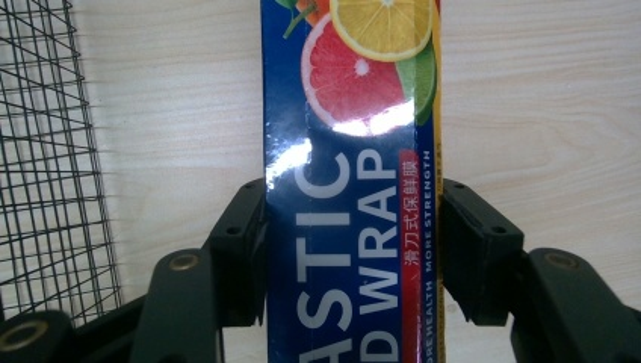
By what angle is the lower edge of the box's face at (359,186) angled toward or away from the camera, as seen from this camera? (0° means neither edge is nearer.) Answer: toward by 1 degree
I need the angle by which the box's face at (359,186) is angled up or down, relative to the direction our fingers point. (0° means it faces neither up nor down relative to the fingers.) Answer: up by 20 degrees
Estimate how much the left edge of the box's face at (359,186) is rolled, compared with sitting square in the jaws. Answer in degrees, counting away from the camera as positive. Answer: -1
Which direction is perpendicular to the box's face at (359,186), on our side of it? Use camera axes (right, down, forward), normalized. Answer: x=0.02, y=-0.04, z=-1.00
